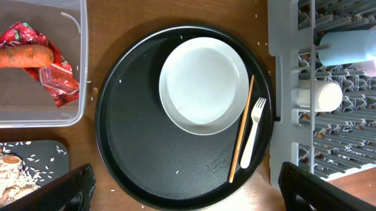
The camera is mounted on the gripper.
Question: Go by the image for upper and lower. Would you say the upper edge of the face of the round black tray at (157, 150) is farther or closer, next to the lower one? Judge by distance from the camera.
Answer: Closer

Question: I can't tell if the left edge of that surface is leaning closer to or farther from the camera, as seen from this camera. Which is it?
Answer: Closer to the camera

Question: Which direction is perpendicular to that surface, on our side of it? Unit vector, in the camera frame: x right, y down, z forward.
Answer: [0.31, 0.08, -0.95]

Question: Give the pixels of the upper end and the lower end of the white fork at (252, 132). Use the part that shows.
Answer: (261, 97) and (244, 168)

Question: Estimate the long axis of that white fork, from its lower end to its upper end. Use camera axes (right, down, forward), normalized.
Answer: [0.23, -0.97, 0.00]

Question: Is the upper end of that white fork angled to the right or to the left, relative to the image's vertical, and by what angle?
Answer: To the right by 13°

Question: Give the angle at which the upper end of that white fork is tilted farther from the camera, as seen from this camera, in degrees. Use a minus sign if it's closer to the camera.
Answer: -3

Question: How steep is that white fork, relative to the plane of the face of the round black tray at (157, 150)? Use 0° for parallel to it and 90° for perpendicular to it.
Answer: 0°

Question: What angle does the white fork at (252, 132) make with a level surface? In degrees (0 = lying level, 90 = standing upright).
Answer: 1°

